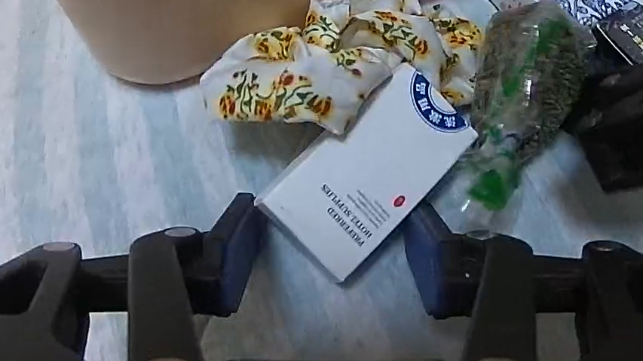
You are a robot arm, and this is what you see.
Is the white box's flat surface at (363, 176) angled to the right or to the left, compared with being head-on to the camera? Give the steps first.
Normal (right, down, forward): x=0.09, y=-0.08, z=-0.99
Result: to the right
